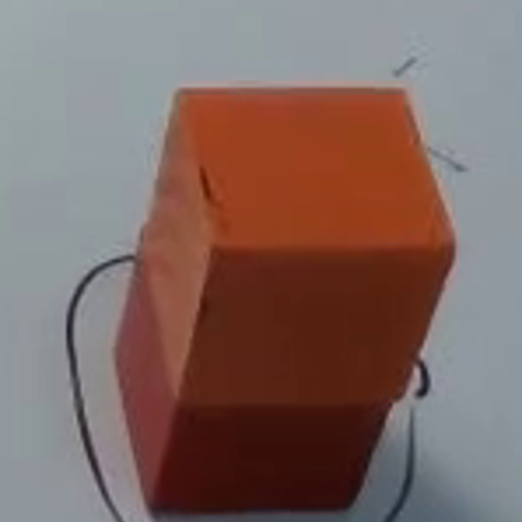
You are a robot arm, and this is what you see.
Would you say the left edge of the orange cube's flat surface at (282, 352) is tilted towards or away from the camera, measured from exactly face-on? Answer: Towards
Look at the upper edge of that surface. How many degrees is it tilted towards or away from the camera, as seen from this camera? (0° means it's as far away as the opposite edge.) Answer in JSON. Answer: {"direction": "towards", "degrees": 53}
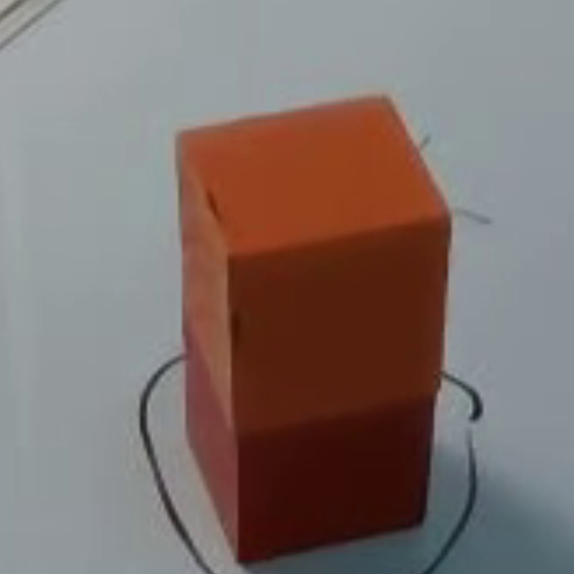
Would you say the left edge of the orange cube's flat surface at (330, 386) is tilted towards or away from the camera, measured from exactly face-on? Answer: Towards
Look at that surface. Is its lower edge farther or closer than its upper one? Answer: Farther
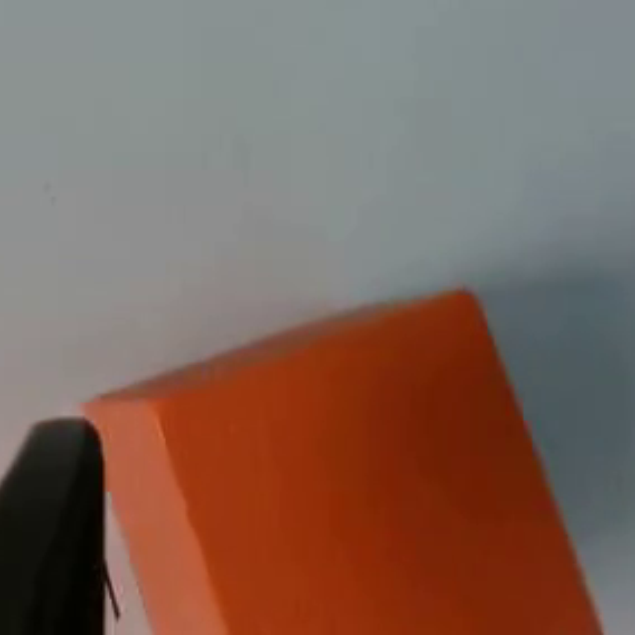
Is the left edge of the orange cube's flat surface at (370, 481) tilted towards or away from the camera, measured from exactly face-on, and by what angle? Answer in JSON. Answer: {"direction": "towards", "degrees": 22}
